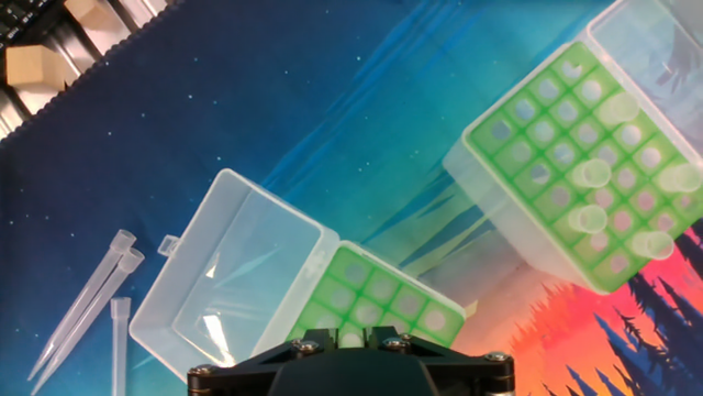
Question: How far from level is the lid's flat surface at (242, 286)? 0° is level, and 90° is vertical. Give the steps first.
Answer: Normal (right, down, forward): (-0.03, -0.06, -1.00)
Up: (-0.04, -0.05, -1.00)
Result: 1 degree

